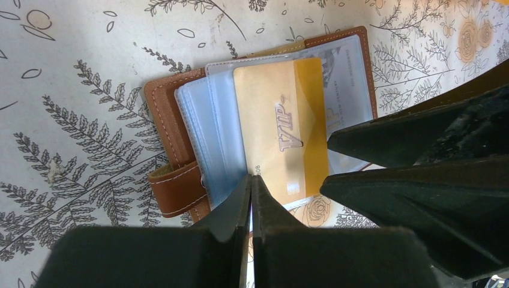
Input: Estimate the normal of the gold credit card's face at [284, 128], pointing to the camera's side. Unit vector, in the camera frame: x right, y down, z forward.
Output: x=0.41, y=0.16, z=-0.90
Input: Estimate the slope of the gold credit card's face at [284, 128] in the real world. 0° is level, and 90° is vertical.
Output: 6 degrees
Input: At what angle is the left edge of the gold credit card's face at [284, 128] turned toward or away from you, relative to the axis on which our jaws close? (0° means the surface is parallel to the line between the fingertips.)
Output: toward by 24 degrees
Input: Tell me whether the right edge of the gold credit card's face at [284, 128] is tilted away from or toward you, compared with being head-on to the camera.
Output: away
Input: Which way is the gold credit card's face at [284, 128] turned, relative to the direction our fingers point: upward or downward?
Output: up
